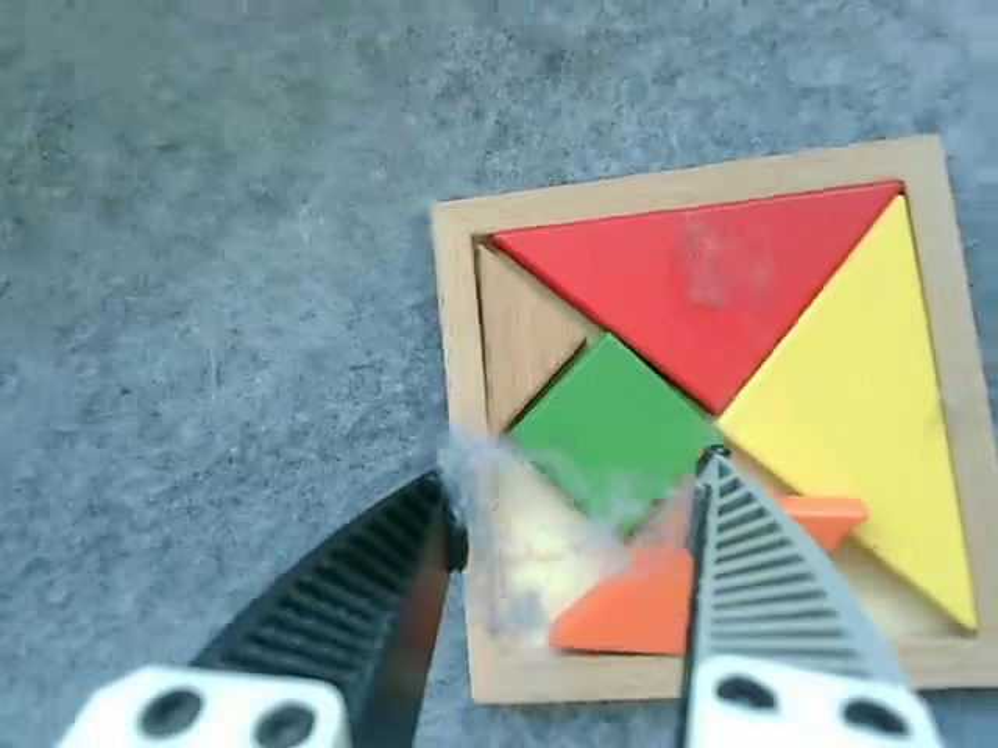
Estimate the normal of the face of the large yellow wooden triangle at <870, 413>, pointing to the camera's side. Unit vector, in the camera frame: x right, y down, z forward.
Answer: (-0.11, -0.10, -0.99)
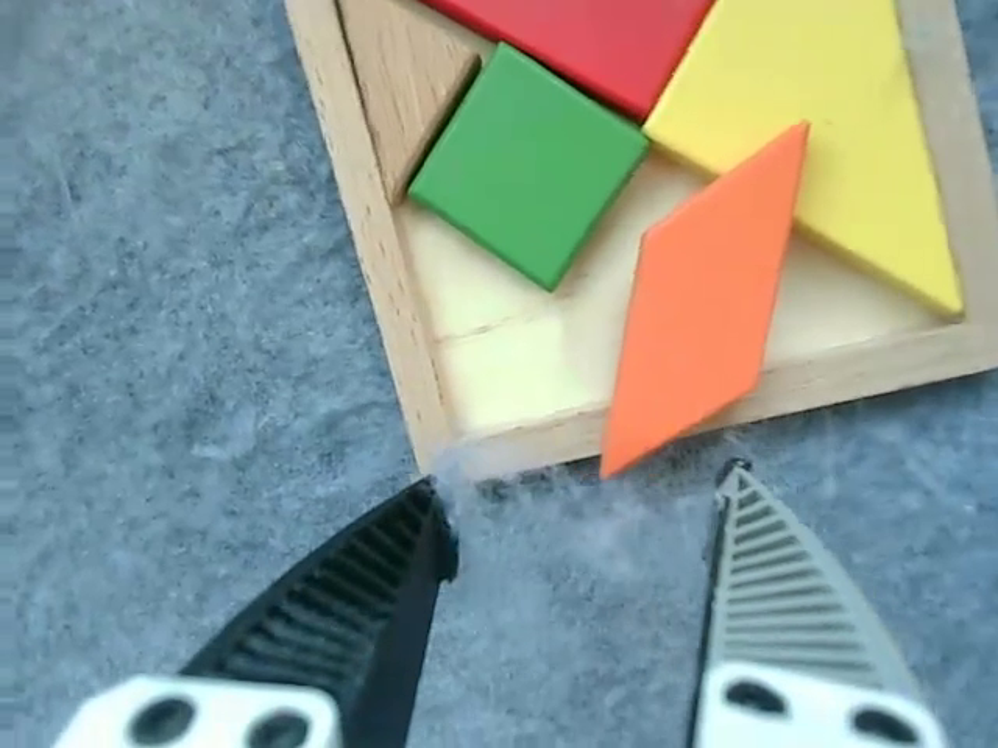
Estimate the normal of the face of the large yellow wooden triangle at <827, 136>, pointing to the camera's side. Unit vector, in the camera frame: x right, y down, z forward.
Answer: (-0.12, 0.12, -0.99)
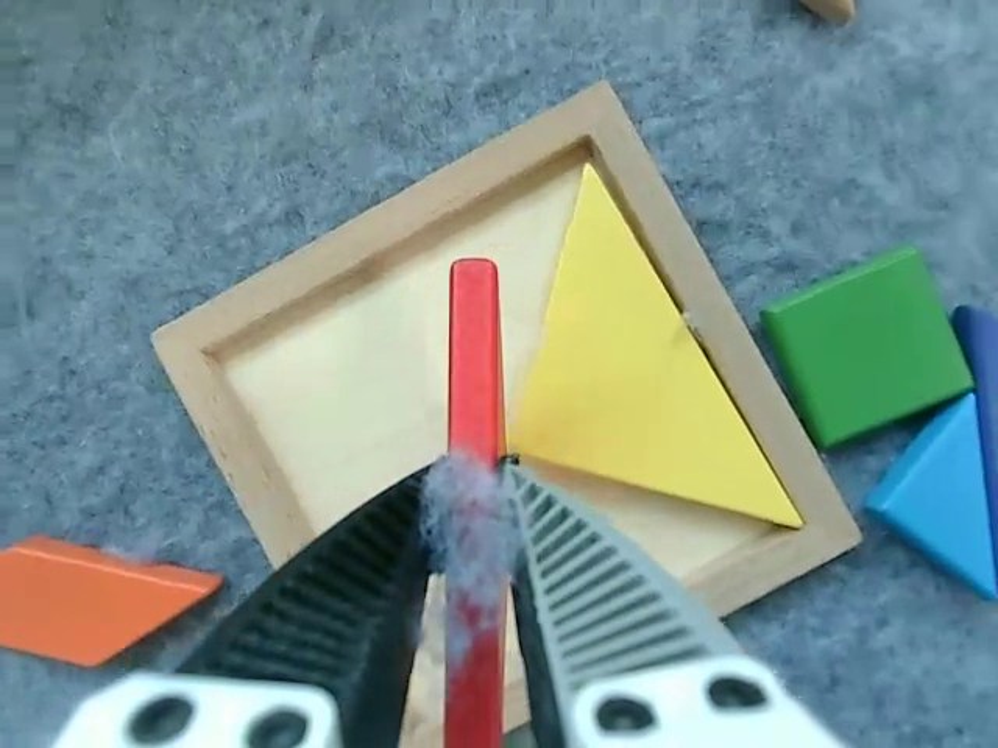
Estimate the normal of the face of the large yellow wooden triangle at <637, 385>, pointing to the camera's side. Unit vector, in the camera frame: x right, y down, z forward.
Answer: (-0.05, 0.00, -1.00)
